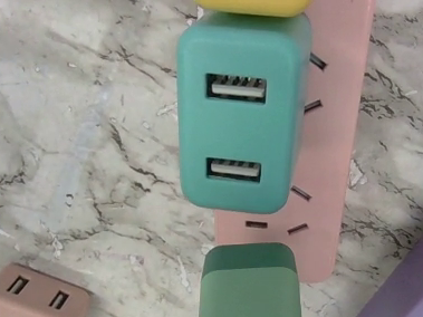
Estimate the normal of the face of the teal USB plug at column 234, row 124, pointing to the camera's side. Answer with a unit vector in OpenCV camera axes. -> (-0.20, 0.36, -0.91)
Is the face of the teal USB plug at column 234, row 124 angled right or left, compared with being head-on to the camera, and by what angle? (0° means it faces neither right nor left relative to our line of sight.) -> left by 10 deg
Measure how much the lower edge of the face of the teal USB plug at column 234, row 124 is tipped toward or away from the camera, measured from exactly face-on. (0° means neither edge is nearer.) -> away by 17 deg
